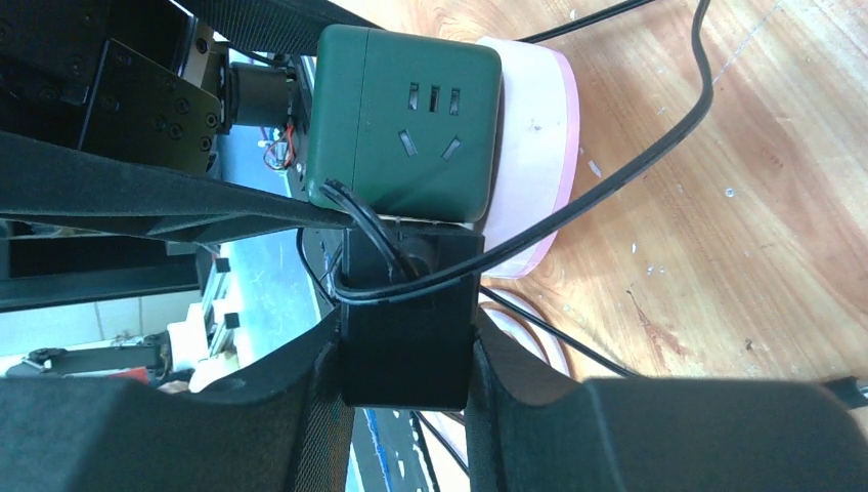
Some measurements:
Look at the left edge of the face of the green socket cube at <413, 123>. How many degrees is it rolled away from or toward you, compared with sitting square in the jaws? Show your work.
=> Normal (right, down, forward): [0.16, 0.07, -0.99]
Line between the fingertips: [1.00, 0.00, 0.01]
Result: 9 degrees toward
